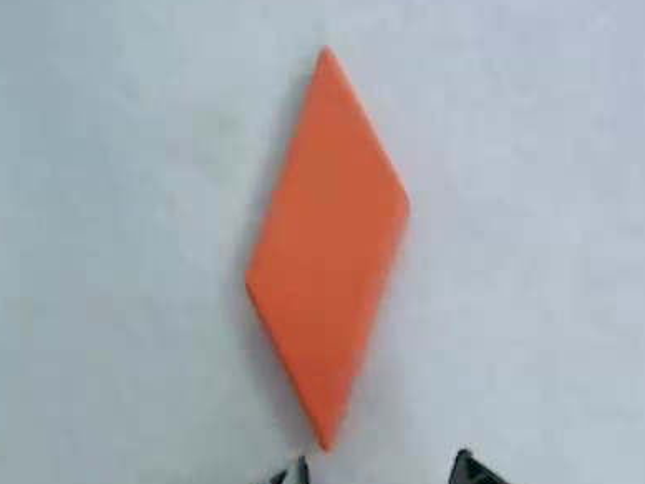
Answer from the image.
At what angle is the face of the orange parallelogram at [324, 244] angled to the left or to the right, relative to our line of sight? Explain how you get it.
Normal (right, down, forward): (-0.10, -0.20, -0.97)
Result: left by 6 degrees
